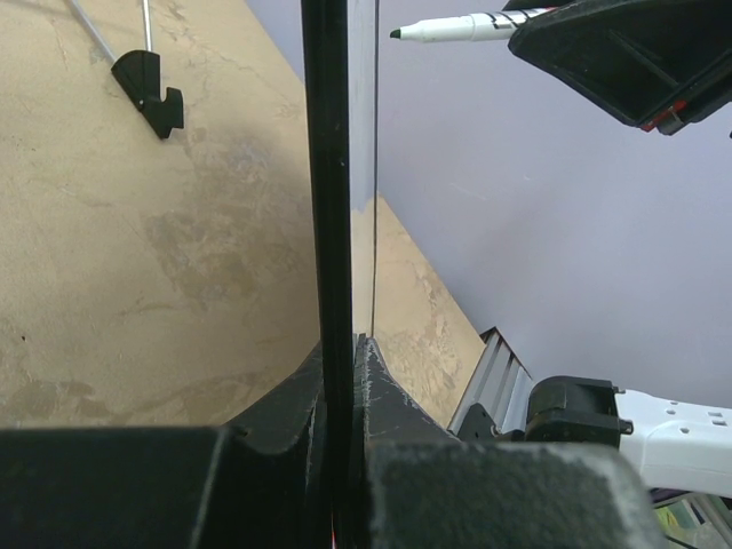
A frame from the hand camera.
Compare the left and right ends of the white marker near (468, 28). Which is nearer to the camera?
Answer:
the left end
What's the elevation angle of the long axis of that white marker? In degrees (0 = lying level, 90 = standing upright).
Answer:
43°
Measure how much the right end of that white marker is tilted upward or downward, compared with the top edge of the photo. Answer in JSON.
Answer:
{"direction": "up", "degrees": 5}
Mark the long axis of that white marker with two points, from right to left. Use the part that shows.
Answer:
(552, 21) and (390, 35)
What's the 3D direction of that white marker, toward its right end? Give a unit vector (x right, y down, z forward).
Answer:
(0.97, -0.19, 0.18)
